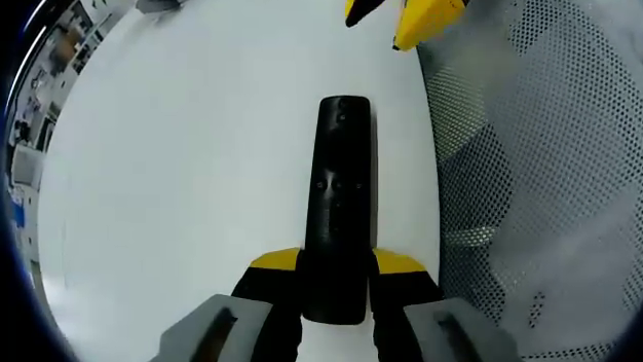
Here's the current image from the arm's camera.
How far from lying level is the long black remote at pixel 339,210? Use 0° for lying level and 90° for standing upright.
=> 0 degrees
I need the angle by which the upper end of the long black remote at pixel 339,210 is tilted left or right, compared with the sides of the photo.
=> right by 4 degrees
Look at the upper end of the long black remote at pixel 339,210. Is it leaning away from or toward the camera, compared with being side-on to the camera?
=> away
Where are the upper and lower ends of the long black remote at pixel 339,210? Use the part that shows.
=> 347,95 and 331,323
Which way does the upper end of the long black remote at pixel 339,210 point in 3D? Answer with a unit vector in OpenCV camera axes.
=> [0.10, -0.96, 0.26]
